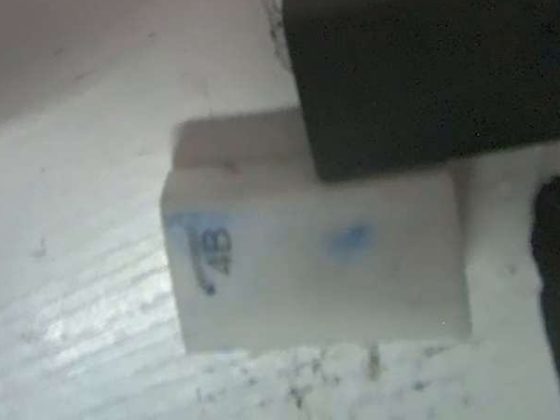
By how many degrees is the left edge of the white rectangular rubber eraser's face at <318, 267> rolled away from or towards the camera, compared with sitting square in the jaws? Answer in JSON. {"direction": "away", "degrees": 6}
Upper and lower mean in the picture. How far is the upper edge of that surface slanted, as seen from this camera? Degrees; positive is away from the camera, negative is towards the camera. -40
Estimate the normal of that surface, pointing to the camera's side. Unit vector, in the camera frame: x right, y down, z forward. [-0.04, 0.59, -0.80]
